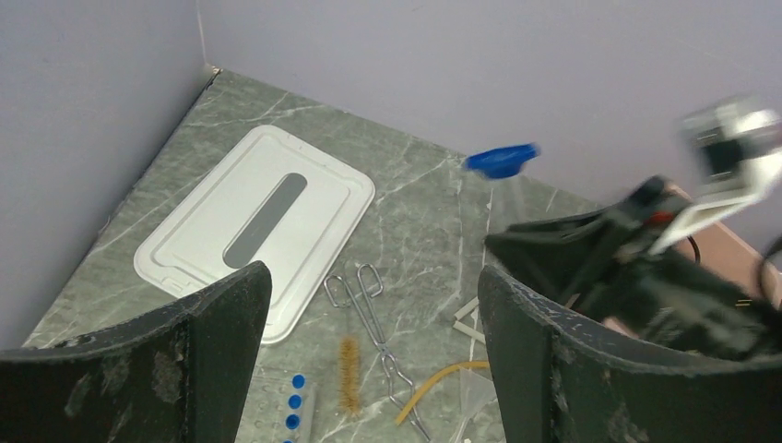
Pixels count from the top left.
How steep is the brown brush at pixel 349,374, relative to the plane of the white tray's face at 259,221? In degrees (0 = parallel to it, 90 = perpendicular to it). 0 degrees
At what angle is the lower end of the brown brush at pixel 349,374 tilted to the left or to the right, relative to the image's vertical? 0 degrees
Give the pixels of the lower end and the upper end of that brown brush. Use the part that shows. 349,416 and 349,336
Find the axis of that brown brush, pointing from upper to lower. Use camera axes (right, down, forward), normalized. [0.04, 0.88, -0.47]
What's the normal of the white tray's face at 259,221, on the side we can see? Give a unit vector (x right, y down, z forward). [0.24, -0.47, -0.85]
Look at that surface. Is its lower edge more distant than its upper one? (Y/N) N
